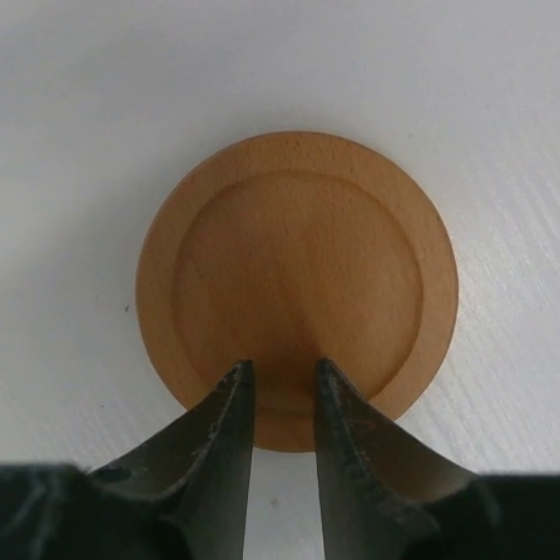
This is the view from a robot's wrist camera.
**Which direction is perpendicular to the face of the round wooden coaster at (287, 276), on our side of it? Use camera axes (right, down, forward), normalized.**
[-0.10, 0.11, -0.99]

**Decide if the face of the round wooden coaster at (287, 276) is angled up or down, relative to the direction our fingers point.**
up

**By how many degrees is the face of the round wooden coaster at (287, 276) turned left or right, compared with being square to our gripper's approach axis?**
6 degrees left

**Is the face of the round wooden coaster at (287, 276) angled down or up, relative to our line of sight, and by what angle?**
6 degrees down

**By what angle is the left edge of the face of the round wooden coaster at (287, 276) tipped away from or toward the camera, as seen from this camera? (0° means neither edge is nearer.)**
5 degrees away

